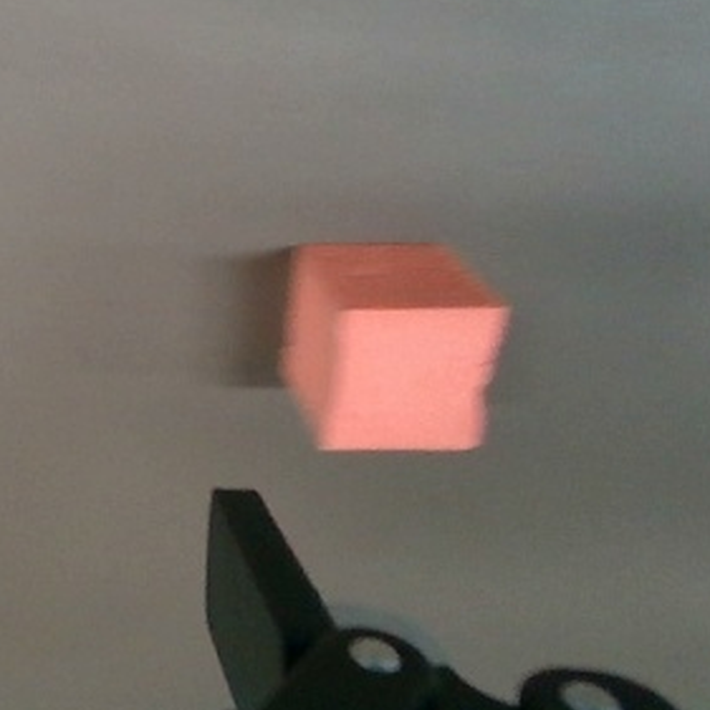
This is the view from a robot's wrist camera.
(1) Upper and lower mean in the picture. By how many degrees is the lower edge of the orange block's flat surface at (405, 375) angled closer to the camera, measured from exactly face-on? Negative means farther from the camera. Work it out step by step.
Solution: Normal (right, down, forward): (0.26, 0.50, -0.83)
Result: -33
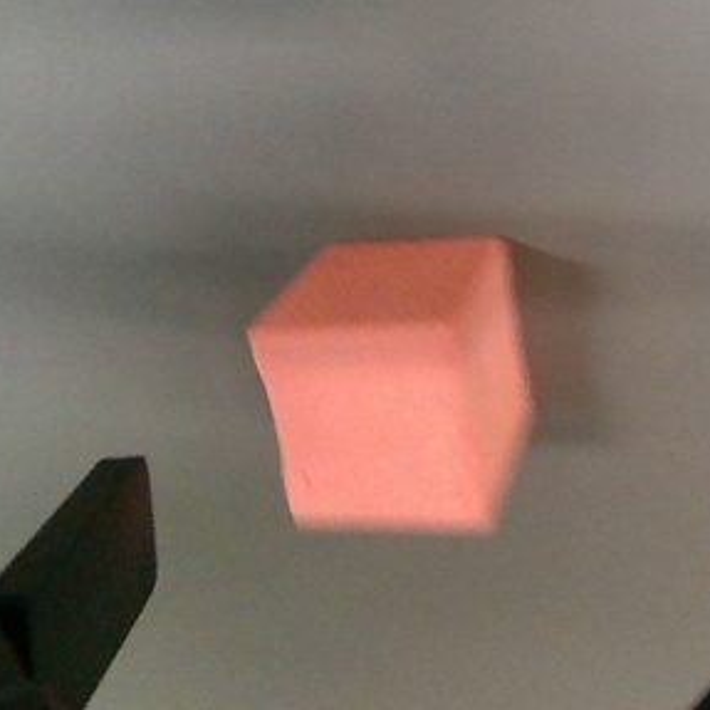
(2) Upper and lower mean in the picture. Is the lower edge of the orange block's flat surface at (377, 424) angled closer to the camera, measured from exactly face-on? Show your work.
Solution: Normal (right, down, forward): (-0.36, 0.46, -0.81)
Result: no
